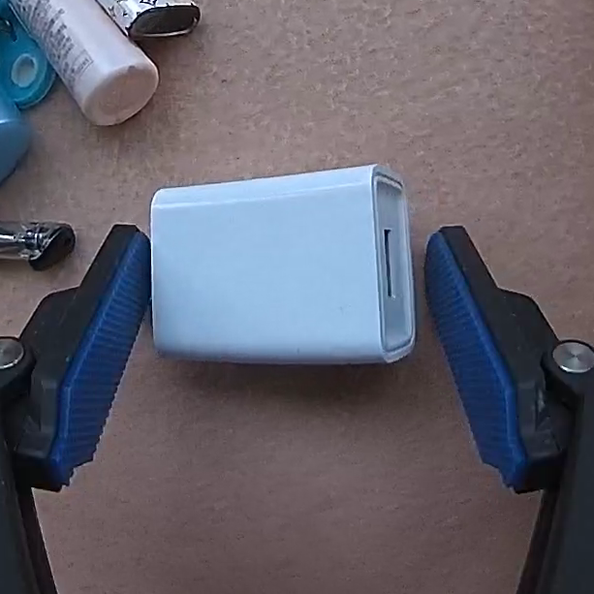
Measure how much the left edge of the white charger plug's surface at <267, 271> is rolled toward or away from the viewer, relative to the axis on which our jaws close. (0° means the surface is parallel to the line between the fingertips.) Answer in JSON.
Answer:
{"direction": "away", "degrees": 19}
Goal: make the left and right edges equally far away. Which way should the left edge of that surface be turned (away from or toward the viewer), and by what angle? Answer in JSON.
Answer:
{"turn": "toward", "degrees": 21}
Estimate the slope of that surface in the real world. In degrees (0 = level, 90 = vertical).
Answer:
11 degrees
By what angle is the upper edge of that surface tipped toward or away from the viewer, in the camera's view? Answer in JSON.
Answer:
{"direction": "toward", "degrees": 2}
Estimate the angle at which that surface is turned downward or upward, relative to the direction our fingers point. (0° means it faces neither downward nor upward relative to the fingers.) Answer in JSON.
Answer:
{"direction": "up", "degrees": 31}
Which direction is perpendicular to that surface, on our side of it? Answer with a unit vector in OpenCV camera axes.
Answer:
x=-0.31, y=0.08, z=-0.95
